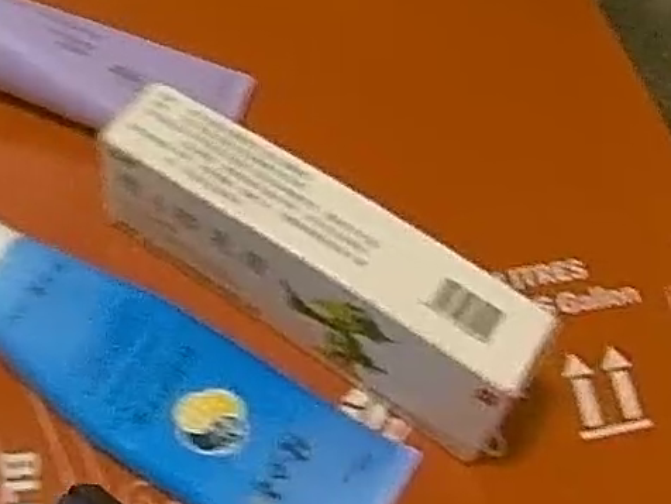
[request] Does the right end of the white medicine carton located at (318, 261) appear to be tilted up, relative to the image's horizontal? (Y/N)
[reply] N
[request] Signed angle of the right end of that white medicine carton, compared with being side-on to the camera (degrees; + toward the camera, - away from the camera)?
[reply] 13
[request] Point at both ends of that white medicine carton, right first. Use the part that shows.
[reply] (521, 404) and (107, 124)
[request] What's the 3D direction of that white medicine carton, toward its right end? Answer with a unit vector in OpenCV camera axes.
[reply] [0.83, 0.53, -0.20]
